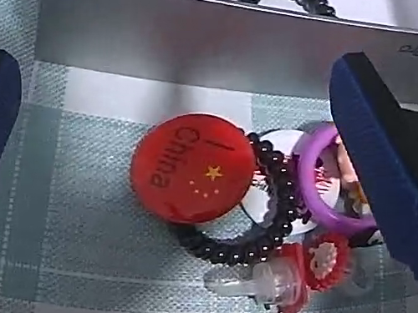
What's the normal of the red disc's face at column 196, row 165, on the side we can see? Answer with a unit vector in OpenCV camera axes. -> [-0.11, -0.45, -0.88]
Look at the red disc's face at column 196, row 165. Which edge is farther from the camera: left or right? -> the left edge
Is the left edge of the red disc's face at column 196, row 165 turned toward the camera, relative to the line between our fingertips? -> no
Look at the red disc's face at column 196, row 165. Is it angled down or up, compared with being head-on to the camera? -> up
